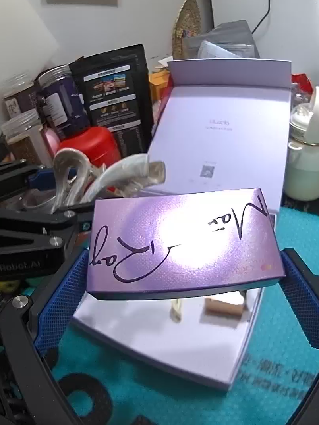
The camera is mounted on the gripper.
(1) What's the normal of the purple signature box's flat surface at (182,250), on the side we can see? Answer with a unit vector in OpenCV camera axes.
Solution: (-0.11, -0.51, -0.85)
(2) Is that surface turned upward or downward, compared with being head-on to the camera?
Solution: upward
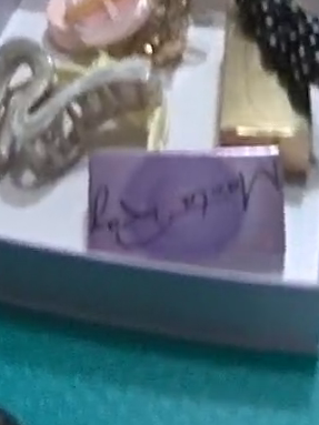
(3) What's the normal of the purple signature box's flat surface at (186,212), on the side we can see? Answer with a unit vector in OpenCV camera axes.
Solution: (-0.08, -0.14, -0.99)
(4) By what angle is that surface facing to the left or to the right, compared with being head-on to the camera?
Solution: to the left by 3°
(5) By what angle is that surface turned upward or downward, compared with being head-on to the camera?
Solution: upward by 8°
